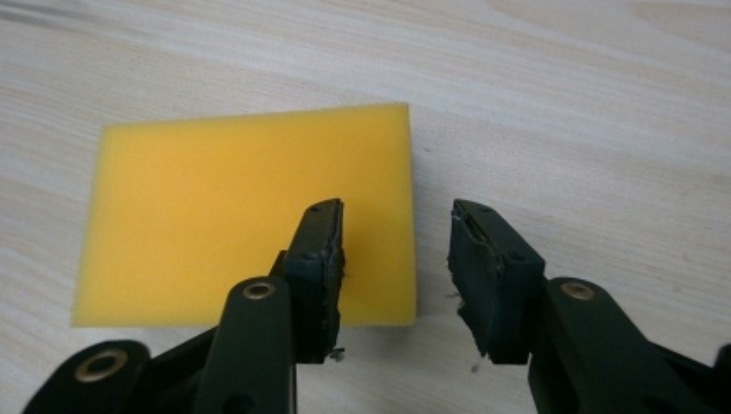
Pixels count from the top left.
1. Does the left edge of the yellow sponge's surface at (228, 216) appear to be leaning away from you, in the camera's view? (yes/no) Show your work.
Normal (right, down, forward): x=-0.08, y=-0.20, z=-0.98
Result: Yes.
